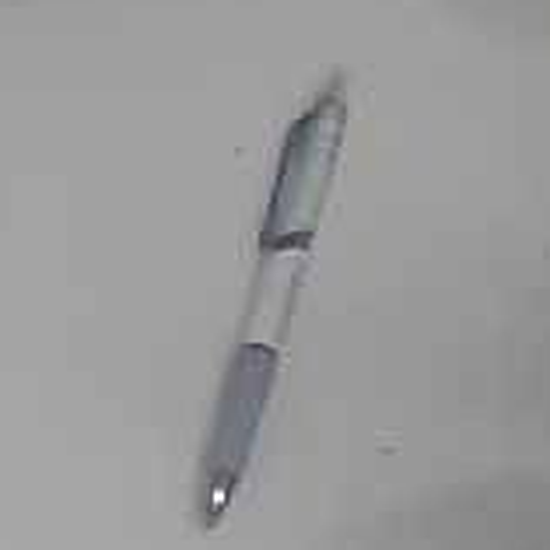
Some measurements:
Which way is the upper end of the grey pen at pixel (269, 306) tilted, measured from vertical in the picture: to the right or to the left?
To the right
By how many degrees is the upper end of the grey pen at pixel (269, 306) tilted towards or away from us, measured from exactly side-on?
Away from us by 25°
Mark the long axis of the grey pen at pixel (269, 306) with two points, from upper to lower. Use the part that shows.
(335, 74) and (206, 526)
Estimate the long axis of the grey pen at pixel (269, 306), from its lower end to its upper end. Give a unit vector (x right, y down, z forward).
(0.22, -0.87, 0.43)
